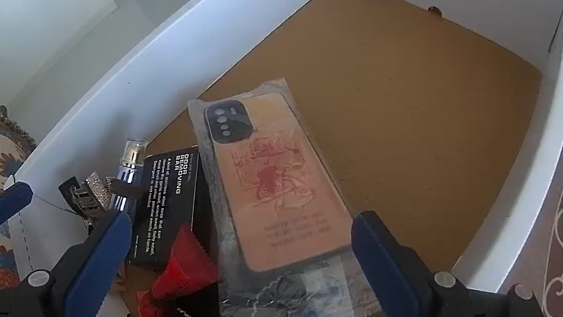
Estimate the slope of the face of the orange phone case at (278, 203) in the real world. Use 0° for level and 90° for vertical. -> 15°
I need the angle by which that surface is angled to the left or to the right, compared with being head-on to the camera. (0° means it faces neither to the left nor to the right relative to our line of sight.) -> 0°
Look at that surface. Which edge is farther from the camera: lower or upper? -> The upper edge
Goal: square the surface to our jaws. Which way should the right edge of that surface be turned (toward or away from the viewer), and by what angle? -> Turn it 6° away from the viewer
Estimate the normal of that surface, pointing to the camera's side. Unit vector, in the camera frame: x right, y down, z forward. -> x=0.01, y=-0.52, z=-0.85
